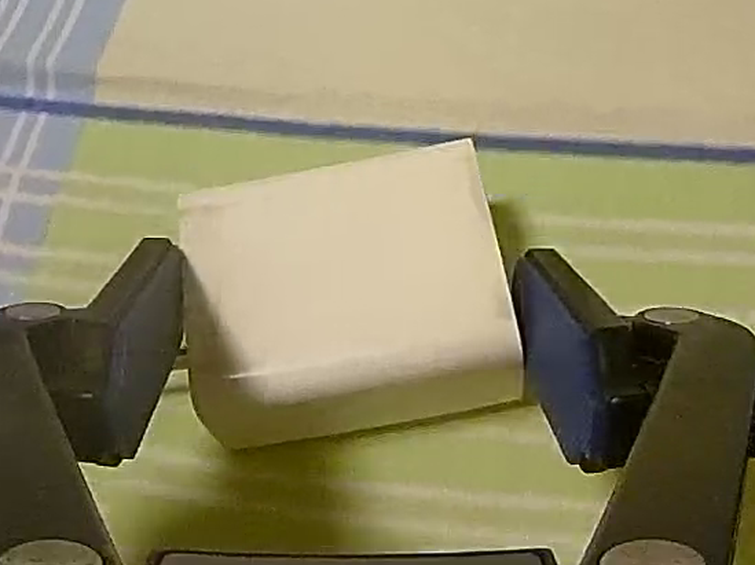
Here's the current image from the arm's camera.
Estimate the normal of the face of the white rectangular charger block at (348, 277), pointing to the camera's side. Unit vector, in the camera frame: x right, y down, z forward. x=-0.10, y=-0.35, z=-0.93
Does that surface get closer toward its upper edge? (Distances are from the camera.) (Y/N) N
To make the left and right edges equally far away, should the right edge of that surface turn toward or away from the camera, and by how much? Turn it 8° away from the camera.
